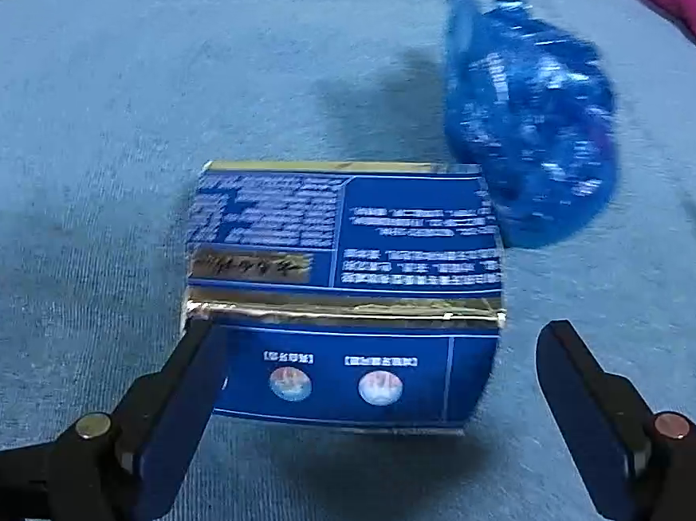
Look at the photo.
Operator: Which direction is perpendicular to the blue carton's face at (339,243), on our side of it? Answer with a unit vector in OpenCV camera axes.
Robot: x=-0.03, y=-0.57, z=-0.82
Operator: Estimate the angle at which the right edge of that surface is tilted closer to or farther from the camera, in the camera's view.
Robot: Closer by 3 deg
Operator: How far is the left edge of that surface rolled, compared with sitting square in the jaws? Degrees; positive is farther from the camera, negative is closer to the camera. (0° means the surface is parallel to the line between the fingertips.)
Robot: 0
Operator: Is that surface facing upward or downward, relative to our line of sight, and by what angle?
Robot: Up by 37 deg
